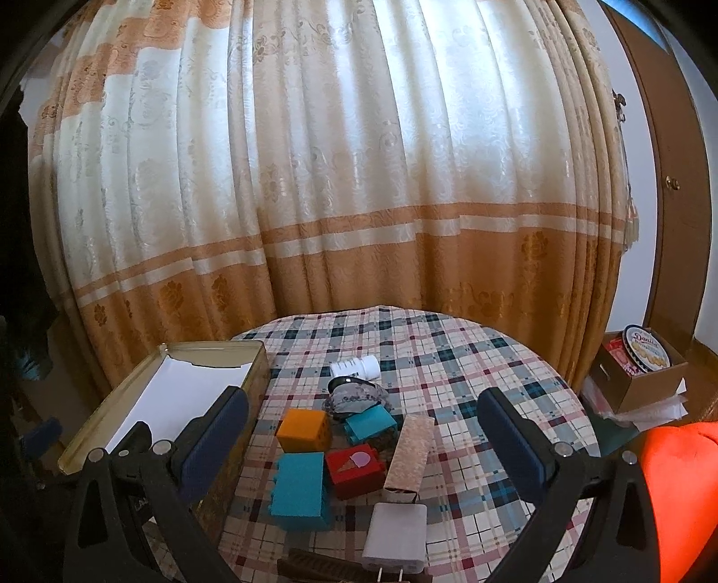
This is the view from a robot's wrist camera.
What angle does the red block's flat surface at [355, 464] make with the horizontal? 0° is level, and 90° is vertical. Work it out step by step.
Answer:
Normal (right, down, forward): (-0.11, -0.93, -0.35)
Up: (-0.13, -0.94, -0.32)
Result: 2 deg
